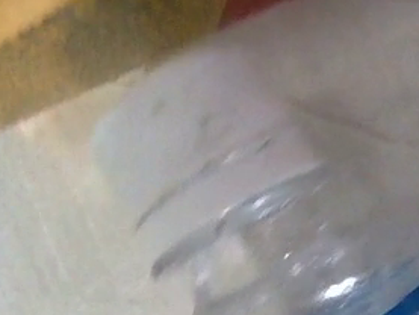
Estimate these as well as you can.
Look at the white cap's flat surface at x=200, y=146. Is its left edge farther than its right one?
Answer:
yep
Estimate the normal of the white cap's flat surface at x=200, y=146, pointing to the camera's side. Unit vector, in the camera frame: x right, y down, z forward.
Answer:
[-0.41, 0.03, -0.91]
